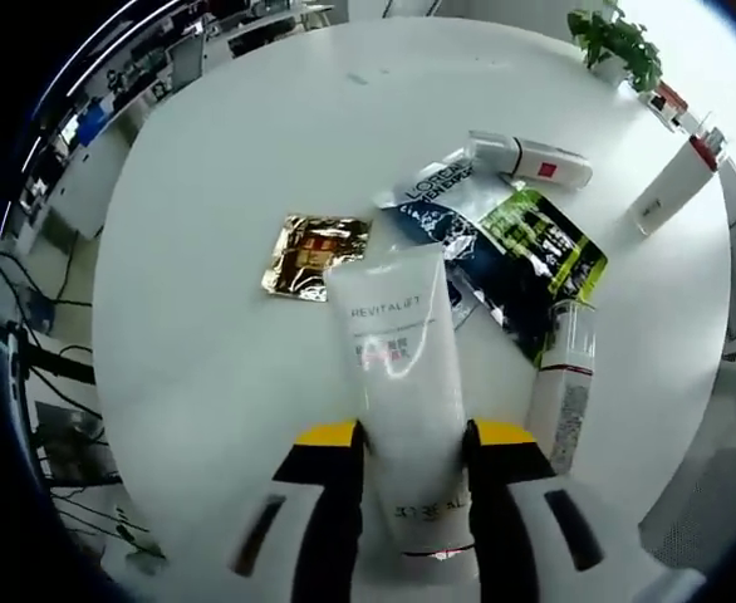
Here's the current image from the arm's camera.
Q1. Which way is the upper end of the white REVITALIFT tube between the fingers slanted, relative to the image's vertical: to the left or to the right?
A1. Left

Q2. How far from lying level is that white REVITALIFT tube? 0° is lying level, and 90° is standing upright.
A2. 16°

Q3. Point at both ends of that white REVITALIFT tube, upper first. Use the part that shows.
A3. (382, 253) and (436, 554)

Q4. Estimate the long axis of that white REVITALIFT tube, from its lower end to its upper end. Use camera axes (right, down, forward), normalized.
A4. [-0.15, -0.99, 0.07]

